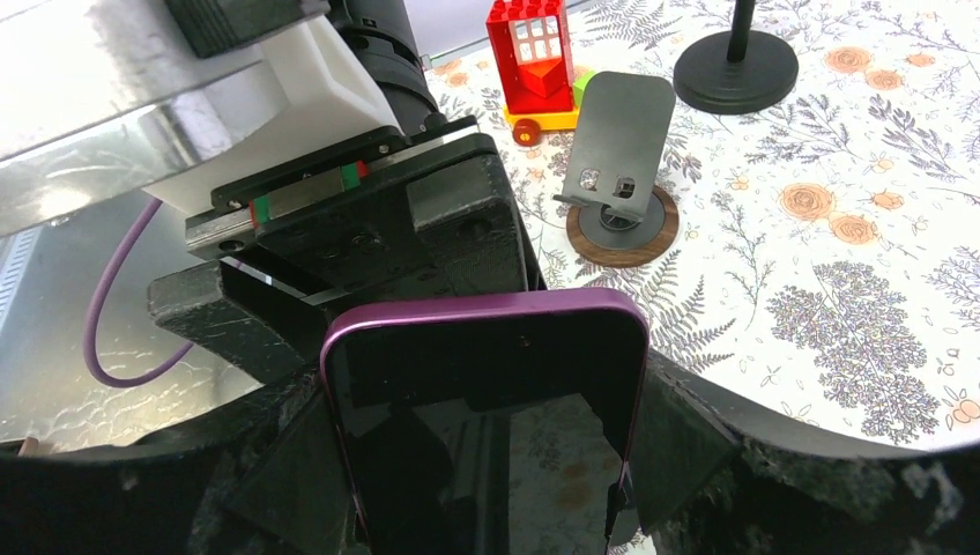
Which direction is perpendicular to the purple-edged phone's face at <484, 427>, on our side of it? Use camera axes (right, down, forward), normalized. (0.10, 0.42, -0.90)
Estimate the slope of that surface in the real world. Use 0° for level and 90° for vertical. 61 degrees.
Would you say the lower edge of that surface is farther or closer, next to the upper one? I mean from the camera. Farther.
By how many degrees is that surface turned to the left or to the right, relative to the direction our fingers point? Right by 7 degrees.
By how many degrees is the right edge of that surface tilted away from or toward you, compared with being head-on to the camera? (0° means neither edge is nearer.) Away by 7 degrees.
